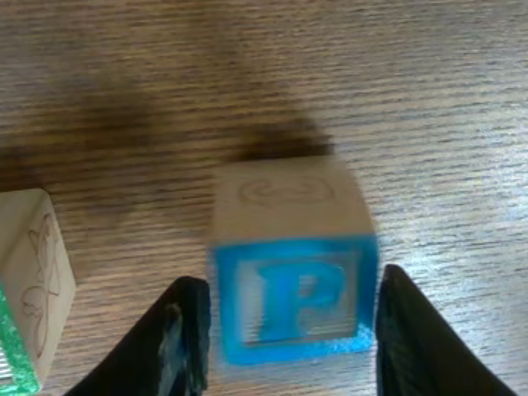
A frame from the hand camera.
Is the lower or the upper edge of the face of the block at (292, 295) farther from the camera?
lower
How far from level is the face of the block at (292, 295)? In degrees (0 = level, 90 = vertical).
8°
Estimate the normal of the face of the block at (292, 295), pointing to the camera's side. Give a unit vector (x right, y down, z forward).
(0.04, 0.39, -0.92)
